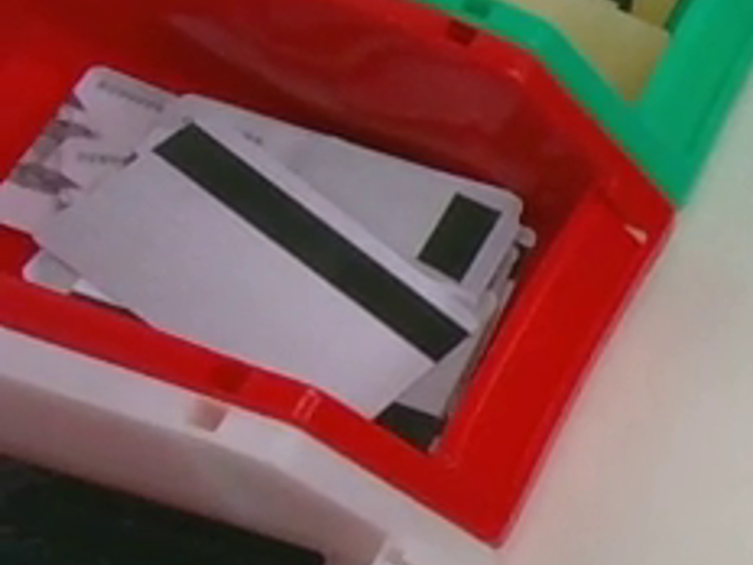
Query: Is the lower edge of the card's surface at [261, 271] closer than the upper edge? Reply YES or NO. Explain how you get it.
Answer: Normal (right, down, forward): (-0.11, -0.38, -0.92)
Result: YES
